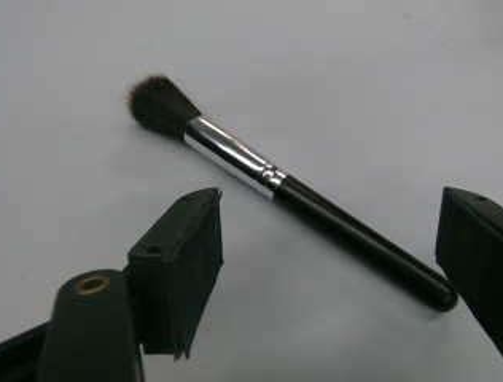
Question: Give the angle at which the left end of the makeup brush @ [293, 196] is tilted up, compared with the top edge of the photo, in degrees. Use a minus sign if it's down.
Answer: 34

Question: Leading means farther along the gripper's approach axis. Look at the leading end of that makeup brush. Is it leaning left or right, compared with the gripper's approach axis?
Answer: Left

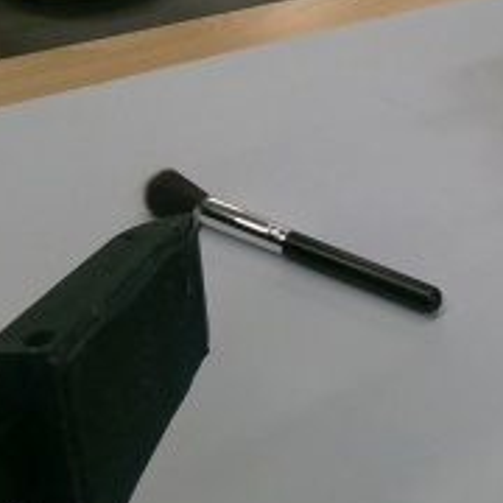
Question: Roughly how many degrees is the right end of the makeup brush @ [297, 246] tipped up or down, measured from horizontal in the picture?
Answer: Down by 23°

